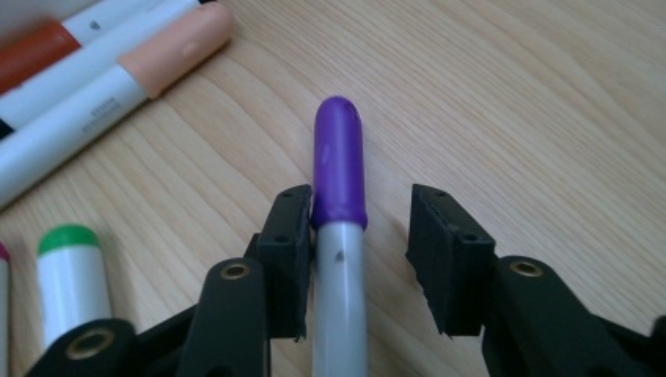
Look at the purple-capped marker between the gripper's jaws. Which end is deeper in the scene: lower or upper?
Upper
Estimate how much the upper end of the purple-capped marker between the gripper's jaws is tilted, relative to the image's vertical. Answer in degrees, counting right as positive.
0
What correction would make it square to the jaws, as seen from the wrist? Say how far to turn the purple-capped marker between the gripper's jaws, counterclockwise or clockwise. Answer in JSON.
{"turn": "none", "degrees": 0}
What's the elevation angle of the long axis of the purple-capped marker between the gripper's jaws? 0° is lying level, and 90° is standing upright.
2 degrees
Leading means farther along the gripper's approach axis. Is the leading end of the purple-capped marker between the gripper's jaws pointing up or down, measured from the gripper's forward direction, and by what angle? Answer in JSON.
{"direction": "up", "degrees": 47}
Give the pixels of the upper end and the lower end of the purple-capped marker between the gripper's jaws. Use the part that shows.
(339, 98) and (341, 376)
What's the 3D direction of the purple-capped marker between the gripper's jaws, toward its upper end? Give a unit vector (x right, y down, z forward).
x=0.00, y=-0.91, z=0.43
